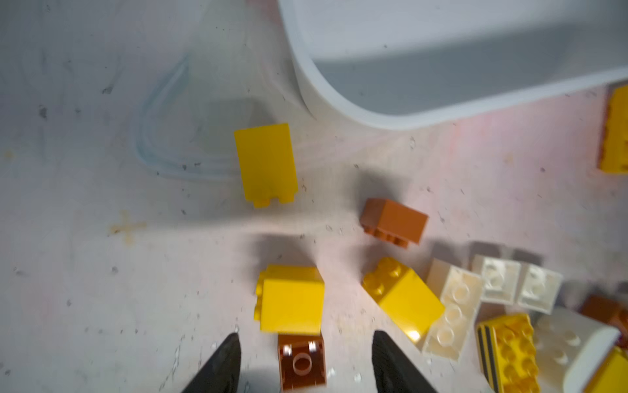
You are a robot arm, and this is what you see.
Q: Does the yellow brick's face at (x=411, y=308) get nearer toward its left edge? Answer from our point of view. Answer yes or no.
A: Yes
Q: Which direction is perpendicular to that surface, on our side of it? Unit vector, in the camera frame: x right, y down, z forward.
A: [0.15, 0.03, -0.99]
